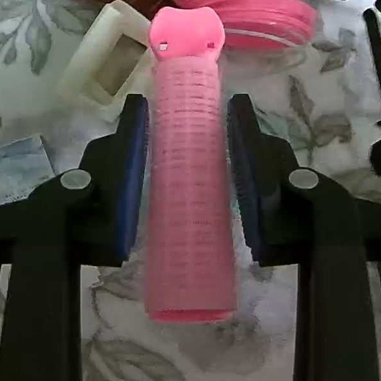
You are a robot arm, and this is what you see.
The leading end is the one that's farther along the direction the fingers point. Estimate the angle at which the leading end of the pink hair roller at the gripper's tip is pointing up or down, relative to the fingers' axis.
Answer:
29 deg up.
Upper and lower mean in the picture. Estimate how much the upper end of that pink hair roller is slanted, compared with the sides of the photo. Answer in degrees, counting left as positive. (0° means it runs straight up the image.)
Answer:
0
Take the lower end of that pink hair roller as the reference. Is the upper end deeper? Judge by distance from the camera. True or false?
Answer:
True.
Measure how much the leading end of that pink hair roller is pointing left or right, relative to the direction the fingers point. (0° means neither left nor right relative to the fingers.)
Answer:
1 deg right.
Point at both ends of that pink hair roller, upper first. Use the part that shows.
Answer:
x=189, y=6 and x=188, y=322
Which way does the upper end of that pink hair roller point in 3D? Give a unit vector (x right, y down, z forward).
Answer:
x=0.00, y=-0.95, z=0.32
